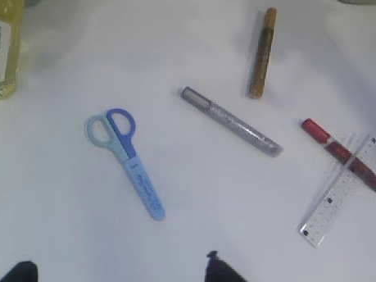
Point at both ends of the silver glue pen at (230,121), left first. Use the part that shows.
(183,90) and (279,154)
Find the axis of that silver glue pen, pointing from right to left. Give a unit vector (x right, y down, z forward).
(-0.81, -0.54, -0.22)
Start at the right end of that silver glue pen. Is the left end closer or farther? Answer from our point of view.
Closer
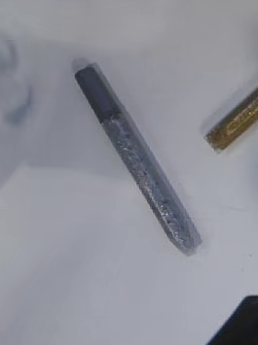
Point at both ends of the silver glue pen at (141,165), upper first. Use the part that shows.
(81,69) and (195,251)
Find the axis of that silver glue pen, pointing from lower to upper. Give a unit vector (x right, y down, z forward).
(-0.49, -0.86, 0.15)
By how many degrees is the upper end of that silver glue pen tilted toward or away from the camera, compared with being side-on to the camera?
9 deg away from the camera
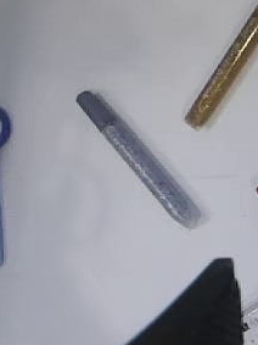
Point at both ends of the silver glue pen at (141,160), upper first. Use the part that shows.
(82,92) and (196,225)
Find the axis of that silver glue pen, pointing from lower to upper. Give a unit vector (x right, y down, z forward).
(-0.57, -0.72, 0.39)
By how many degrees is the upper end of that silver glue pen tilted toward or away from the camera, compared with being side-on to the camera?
24 deg away from the camera
